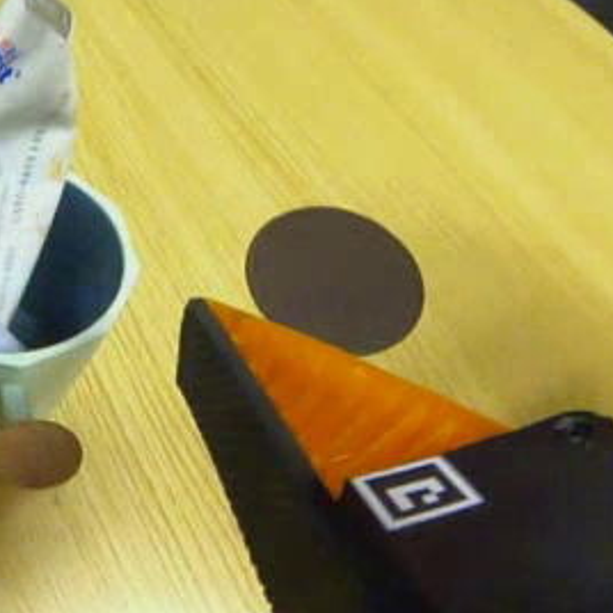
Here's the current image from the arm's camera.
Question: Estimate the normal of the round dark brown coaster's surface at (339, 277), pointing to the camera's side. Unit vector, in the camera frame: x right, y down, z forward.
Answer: x=0.43, y=-0.42, z=-0.80

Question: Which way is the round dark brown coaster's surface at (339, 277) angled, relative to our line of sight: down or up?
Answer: up

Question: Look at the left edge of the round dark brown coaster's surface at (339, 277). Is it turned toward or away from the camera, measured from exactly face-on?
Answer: toward

